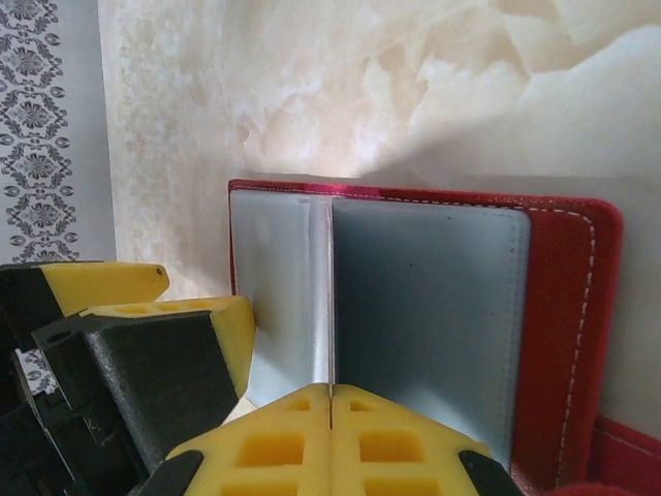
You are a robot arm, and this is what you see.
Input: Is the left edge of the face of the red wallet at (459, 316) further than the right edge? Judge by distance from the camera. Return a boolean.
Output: True
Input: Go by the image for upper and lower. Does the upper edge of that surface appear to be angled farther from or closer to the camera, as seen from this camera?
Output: Closer.
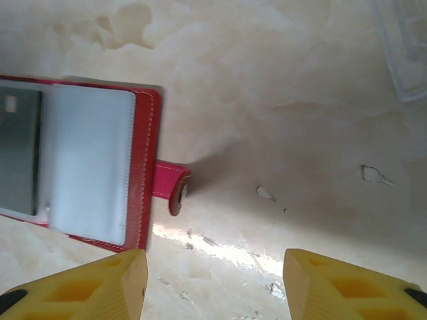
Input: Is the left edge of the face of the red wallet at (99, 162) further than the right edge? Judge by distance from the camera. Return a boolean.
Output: True
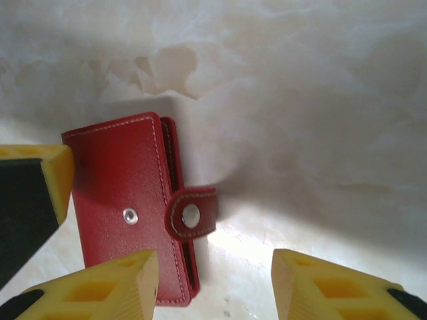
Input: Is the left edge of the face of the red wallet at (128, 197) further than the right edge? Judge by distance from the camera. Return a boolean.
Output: True
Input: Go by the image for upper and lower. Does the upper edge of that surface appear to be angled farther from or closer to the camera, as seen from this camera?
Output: Closer.
